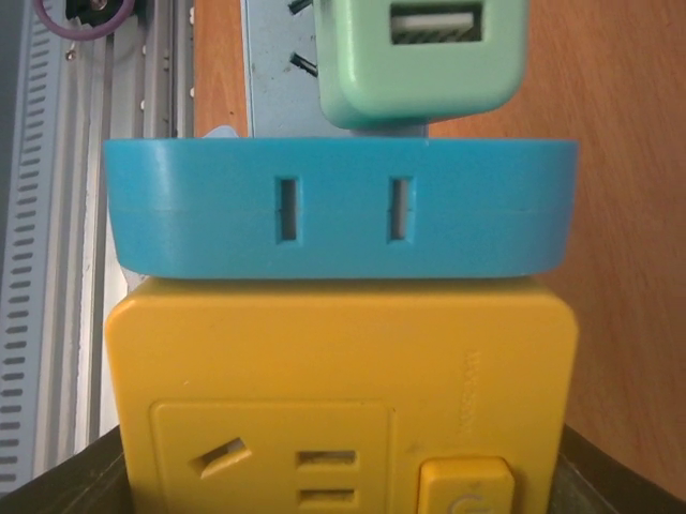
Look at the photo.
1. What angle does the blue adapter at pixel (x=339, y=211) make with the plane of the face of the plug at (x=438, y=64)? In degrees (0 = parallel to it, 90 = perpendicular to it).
4°.
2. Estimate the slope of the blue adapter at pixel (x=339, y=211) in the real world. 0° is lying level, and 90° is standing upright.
16°.
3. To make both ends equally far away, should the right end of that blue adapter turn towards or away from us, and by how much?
Turn it 2° towards us.
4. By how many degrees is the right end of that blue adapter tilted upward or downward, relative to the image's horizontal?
2° down.
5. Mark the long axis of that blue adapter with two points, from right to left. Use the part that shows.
(x=572, y=218) and (x=105, y=205)
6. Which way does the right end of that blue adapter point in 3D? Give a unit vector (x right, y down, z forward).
[1.00, 0.02, 0.04]
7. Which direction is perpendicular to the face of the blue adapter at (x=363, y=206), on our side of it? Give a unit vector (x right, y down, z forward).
[0.04, 0.29, -0.96]
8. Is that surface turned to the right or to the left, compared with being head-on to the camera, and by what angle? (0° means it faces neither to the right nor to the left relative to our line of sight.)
5° right.
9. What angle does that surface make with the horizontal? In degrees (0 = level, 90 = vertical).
32°.
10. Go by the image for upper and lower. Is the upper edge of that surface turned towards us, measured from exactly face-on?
Yes.
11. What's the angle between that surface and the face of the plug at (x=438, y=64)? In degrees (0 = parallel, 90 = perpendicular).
5°.
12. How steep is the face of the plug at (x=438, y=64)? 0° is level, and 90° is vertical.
31°.
